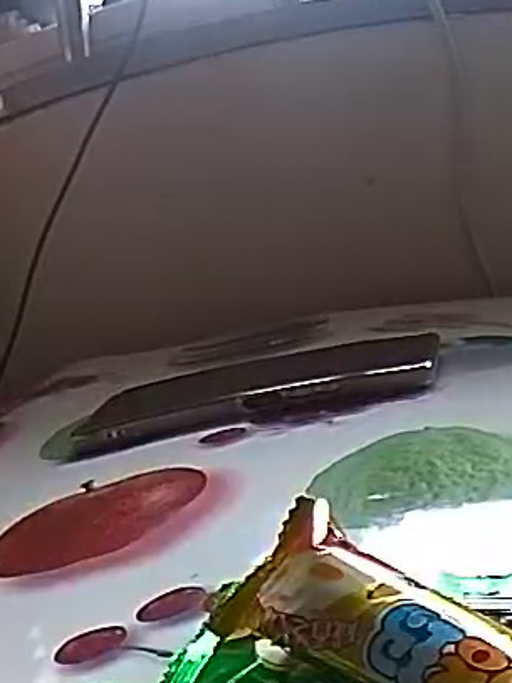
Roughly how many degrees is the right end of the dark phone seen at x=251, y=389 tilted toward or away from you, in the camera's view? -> 13° toward me
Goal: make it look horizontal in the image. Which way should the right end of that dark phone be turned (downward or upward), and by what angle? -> turn it 11° downward
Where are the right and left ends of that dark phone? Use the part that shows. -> x=441, y=360 and x=66, y=433
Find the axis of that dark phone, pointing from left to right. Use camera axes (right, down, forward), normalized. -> (0.96, -0.15, -0.22)
